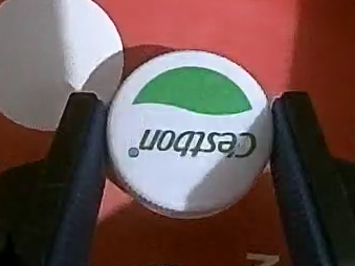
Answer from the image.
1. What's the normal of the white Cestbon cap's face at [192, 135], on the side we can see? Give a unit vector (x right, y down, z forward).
(-0.02, -0.16, -0.99)
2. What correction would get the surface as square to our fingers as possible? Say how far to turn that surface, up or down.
turn it 40° down
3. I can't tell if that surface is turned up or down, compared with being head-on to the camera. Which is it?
up
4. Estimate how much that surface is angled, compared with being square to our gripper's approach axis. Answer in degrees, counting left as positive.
1
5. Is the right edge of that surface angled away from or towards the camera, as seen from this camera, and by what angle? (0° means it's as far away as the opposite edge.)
0°
